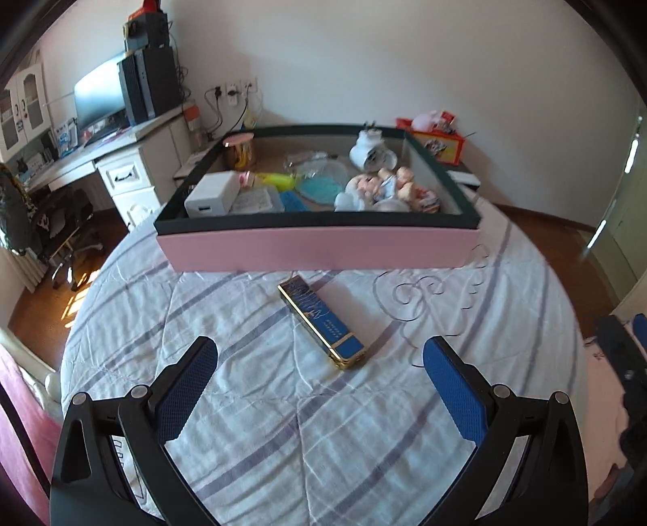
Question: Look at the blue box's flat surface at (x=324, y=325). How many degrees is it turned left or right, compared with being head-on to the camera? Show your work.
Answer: Normal (right, down, forward): x=-0.05, y=-0.64, z=-0.77
Result: 3 deg left

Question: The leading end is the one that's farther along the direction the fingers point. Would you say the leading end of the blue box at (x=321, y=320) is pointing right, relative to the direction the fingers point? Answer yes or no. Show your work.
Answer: Ends: upper (x=285, y=278); lower (x=357, y=361)
Axis, lower to upper (right, down, forward): x=-0.60, y=-0.59, z=0.53
Fingers: x=-0.03, y=-0.25, z=0.97
Result: No

